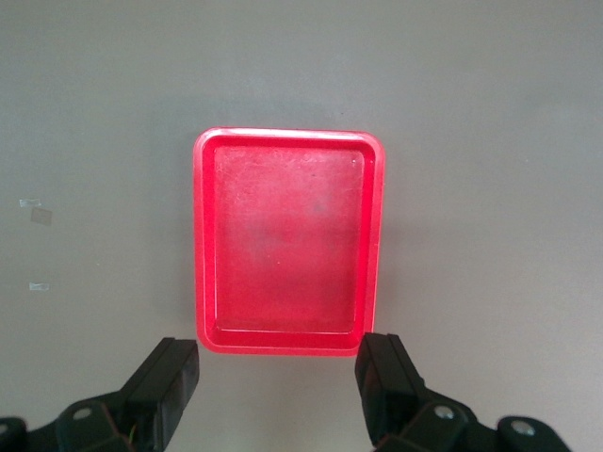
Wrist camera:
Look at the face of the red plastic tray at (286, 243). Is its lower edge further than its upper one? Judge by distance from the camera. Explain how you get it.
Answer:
Normal (right, down, forward): x=-0.01, y=0.17, z=-0.99
Result: Yes
